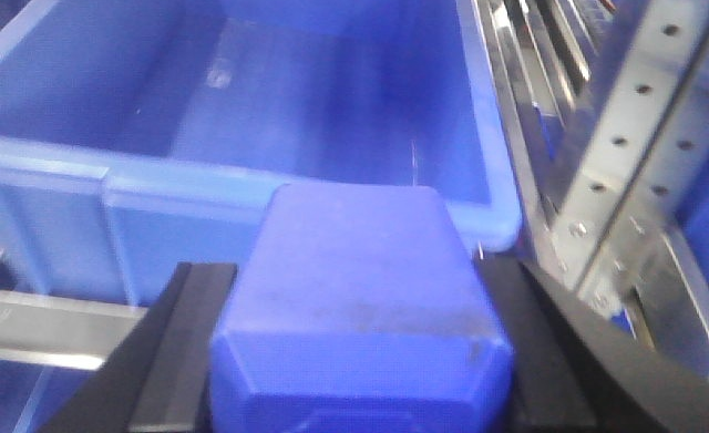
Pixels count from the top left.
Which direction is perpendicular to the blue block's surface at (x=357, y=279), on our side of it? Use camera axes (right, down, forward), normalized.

(0.05, -0.87, -0.49)

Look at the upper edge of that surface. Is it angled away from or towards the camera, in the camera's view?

away

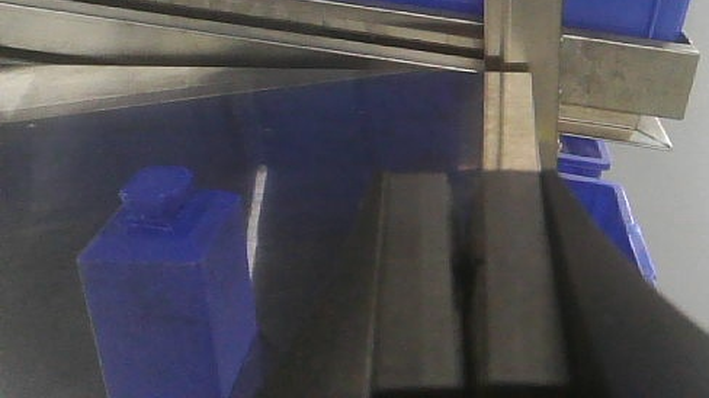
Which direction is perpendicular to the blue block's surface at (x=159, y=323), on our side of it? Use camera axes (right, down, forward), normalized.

(-0.19, 0.55, -0.81)

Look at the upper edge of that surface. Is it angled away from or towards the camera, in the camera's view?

towards

